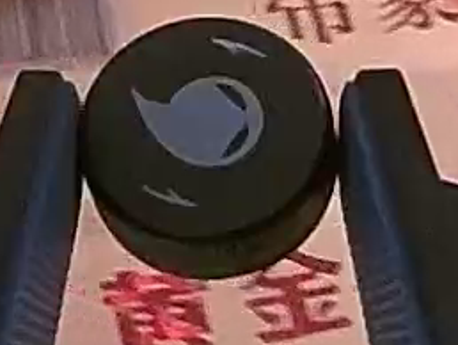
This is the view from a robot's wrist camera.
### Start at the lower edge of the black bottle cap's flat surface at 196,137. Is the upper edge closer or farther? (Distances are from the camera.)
Farther

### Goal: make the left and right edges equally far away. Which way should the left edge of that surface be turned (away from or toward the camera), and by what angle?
Turn it away from the camera by 2°

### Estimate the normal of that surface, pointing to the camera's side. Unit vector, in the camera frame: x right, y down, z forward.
x=0.05, y=-0.28, z=-0.96

